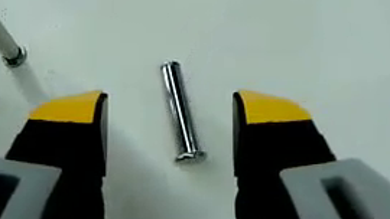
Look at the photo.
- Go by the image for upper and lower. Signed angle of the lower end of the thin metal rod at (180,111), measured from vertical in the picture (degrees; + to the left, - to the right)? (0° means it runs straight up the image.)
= -13
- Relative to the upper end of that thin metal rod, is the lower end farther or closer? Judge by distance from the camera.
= Closer
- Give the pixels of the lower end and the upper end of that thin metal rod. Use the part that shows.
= (191,161) and (168,62)
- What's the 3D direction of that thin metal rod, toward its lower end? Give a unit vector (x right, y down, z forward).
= (0.23, 0.92, -0.30)
